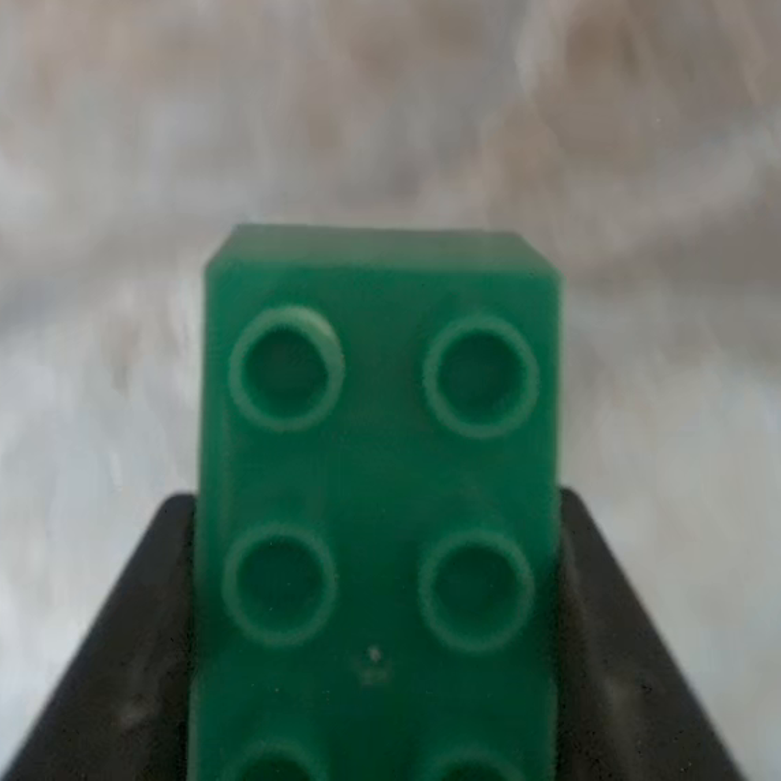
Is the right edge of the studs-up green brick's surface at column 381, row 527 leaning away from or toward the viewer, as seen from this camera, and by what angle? Away by 2°.
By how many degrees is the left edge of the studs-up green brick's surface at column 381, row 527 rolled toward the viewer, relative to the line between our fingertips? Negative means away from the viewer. 1
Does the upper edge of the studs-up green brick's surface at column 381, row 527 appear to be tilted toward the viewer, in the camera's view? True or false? True.
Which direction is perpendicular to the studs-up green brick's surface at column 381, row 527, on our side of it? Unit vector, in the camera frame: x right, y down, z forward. (0.04, 0.31, -0.95)
